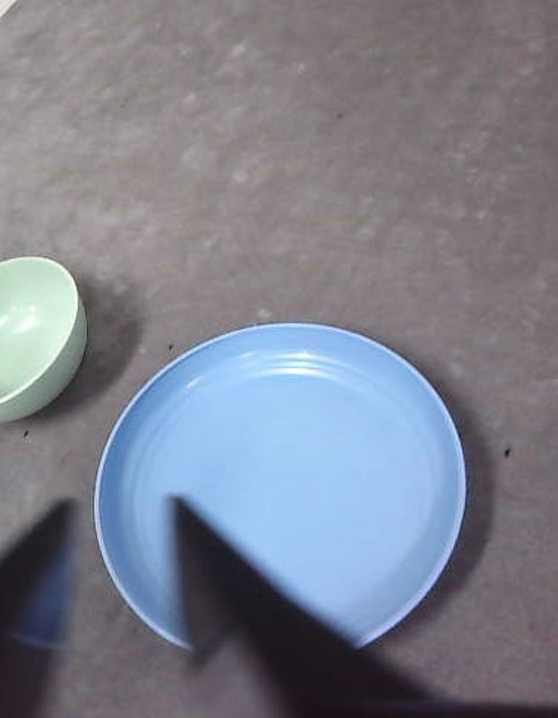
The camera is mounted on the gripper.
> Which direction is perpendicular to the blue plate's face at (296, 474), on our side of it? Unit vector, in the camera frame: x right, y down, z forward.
x=-0.18, y=-0.53, z=-0.83
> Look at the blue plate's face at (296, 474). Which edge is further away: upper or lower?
The upper edge.
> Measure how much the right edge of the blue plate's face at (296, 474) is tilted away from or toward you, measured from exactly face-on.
10 degrees toward me.
